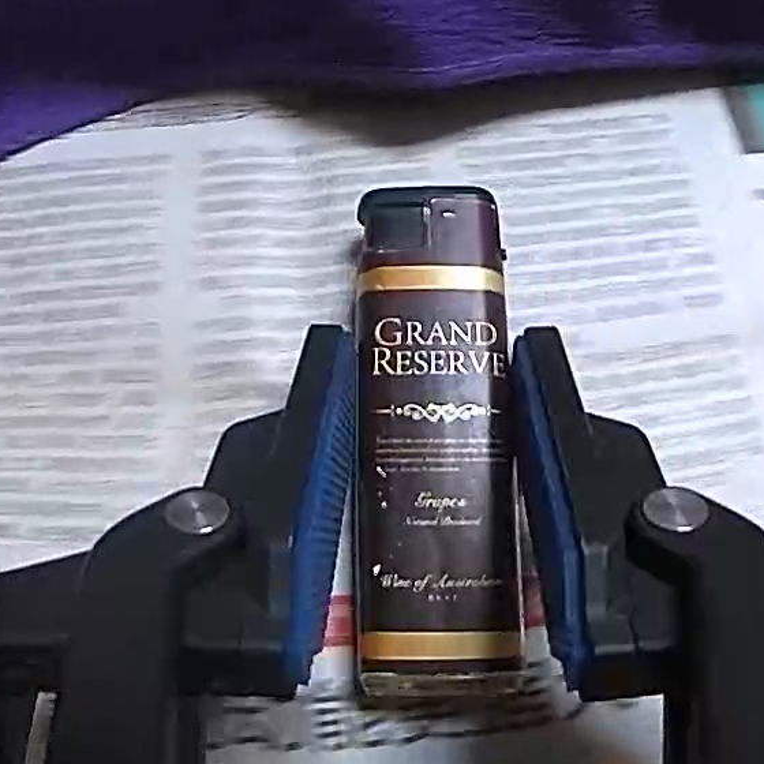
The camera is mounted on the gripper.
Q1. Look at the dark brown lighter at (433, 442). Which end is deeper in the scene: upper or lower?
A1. Upper

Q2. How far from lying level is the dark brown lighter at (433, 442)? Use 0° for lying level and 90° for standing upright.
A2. 3°

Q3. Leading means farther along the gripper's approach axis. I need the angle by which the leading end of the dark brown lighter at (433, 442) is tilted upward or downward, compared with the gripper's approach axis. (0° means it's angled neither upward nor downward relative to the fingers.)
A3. Up by 42°

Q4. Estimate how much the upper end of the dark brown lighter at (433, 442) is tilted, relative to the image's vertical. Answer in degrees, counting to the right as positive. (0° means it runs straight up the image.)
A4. 0

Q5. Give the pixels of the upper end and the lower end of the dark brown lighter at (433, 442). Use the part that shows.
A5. (432, 187) and (433, 693)

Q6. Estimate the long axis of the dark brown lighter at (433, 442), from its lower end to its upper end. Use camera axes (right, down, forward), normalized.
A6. x=0.02, y=-0.96, z=0.29

